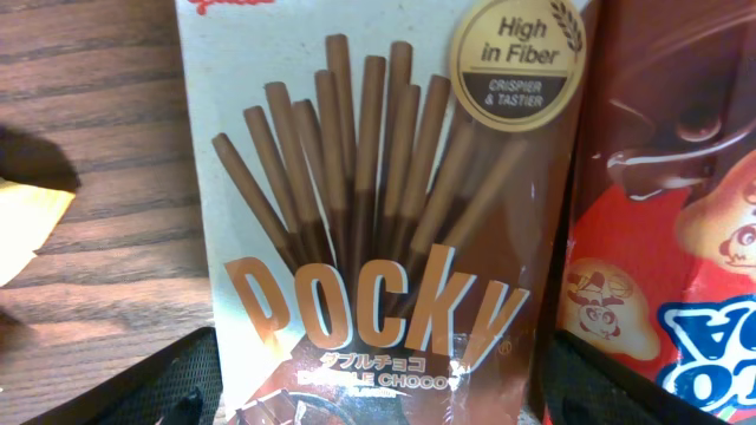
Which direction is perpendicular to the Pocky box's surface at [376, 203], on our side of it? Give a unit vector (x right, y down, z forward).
x=-0.02, y=0.26, z=-0.97
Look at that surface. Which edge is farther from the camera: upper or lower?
lower
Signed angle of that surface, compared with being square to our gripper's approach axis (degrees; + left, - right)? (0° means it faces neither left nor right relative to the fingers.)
1
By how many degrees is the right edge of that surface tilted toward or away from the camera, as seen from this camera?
toward by 2°
